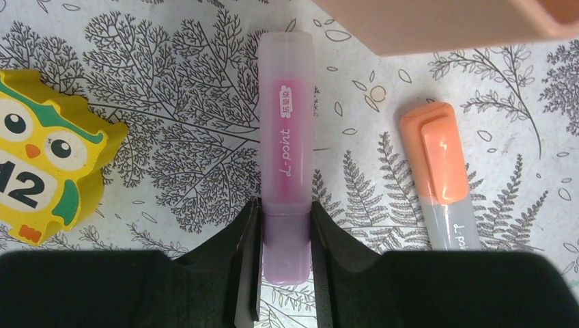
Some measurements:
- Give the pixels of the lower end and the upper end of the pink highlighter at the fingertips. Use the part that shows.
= <286, 284> and <286, 32>
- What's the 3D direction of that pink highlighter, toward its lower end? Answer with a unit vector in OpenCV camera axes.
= [0.00, 0.97, 0.26]
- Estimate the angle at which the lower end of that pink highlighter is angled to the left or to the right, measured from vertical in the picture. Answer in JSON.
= {"direction": "none", "degrees": 0}
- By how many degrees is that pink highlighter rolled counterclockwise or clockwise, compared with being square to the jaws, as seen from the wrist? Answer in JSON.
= {"direction": "none", "degrees": 0}
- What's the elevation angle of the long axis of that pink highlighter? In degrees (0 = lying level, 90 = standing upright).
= 3 deg
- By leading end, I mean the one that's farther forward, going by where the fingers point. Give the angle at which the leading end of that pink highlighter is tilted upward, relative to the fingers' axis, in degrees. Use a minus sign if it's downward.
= 56
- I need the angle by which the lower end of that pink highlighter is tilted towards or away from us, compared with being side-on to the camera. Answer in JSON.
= {"direction": "away", "degrees": 17}
